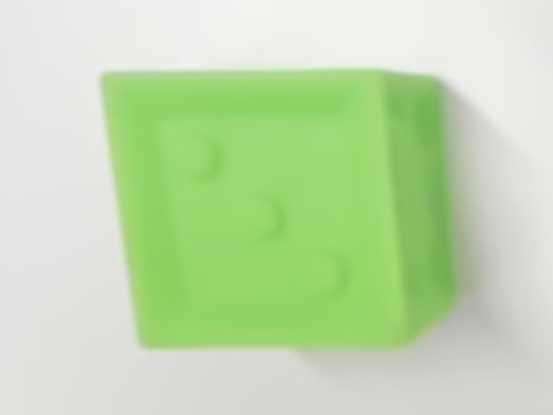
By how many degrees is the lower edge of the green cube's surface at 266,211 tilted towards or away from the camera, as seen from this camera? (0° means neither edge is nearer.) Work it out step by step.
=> Normal (right, down, forward): (-0.29, 0.09, -0.95)
Result: away from the camera by 6 degrees
